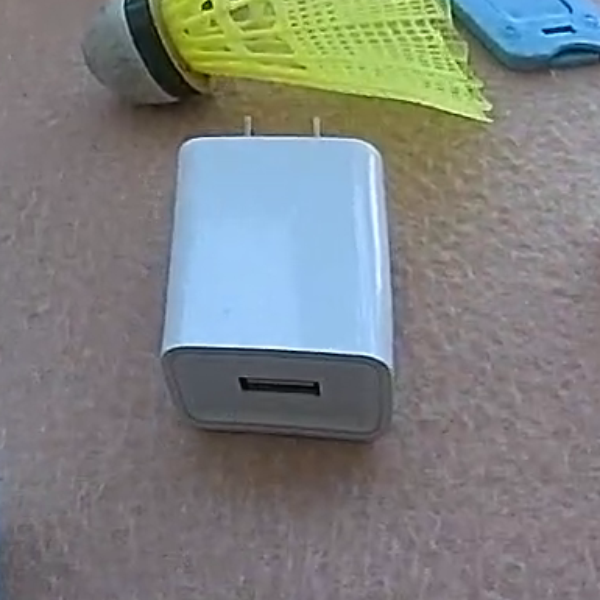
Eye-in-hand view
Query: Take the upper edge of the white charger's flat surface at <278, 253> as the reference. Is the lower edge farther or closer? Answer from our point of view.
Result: Closer
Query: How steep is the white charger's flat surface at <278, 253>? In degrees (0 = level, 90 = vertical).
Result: 1°
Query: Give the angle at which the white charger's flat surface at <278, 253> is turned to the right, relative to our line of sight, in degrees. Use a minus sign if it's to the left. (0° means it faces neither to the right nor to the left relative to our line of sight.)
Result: -7
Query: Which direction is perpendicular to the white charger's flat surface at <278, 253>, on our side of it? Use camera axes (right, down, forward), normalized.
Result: x=-0.06, y=-0.63, z=-0.77
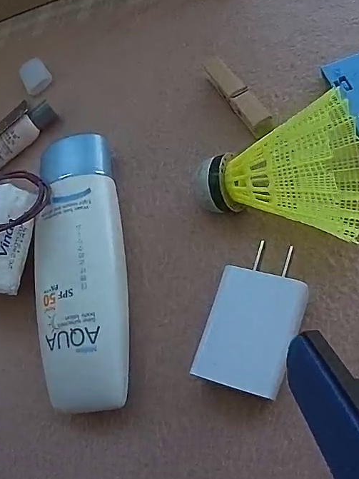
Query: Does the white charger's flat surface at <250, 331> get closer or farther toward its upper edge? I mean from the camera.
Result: Farther
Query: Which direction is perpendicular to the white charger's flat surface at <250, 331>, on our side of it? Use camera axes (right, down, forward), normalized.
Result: x=-0.34, y=-0.37, z=-0.86
